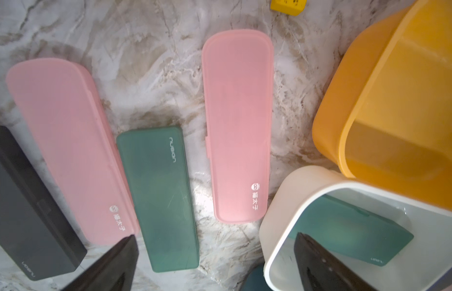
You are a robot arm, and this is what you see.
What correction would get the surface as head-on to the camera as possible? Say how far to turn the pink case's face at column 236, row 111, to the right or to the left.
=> Turn it 7 degrees to the left
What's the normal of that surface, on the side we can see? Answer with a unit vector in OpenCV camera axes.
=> [0.06, 0.28, -0.96]
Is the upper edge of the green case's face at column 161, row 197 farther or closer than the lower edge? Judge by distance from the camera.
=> Closer
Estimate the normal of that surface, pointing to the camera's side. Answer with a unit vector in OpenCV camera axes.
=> [0.13, 0.31, -0.94]
